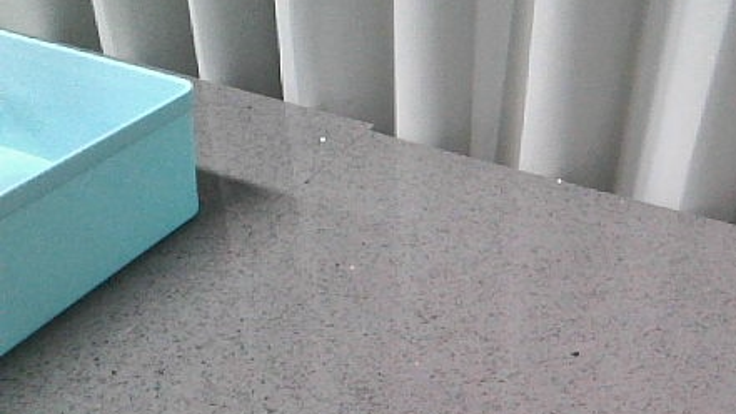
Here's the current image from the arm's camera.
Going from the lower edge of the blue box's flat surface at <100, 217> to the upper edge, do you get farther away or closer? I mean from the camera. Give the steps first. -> Normal (right, down, forward): x=0.87, y=0.33, z=-0.37
Result: closer
